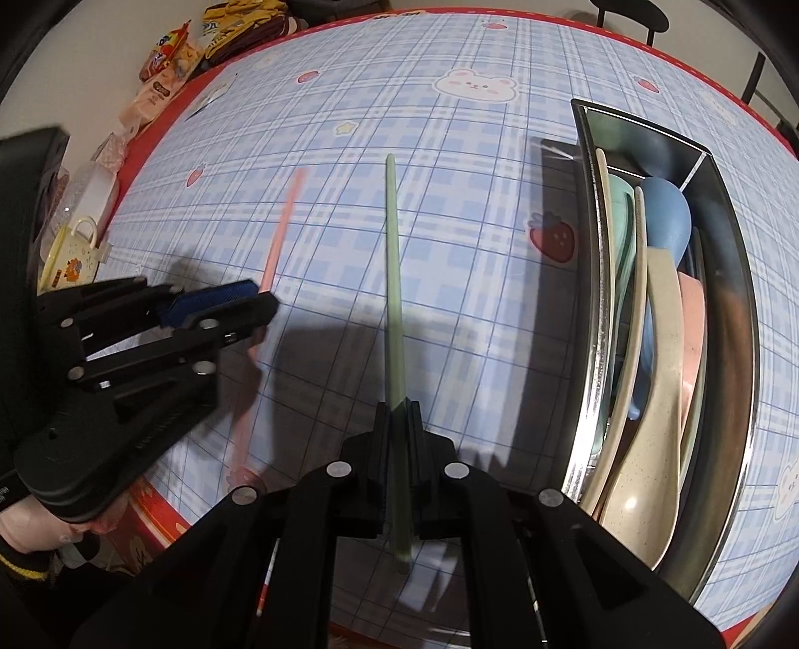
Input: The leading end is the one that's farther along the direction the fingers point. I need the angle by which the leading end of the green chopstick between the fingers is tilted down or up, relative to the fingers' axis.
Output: Up by 59 degrees.
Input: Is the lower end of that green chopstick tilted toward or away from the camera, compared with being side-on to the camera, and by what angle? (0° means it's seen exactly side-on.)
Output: Toward the camera by 17 degrees.
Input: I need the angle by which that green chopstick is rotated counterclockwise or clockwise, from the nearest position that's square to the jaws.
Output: Counterclockwise by 2 degrees.
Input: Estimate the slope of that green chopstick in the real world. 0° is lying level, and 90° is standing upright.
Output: 1 degree.
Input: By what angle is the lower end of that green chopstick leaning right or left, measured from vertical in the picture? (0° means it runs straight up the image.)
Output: Right by 2 degrees.
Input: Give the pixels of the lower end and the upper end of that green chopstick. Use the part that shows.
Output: (402,572) and (389,154)
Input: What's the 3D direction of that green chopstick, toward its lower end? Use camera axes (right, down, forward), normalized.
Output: (0.03, 0.95, -0.30)
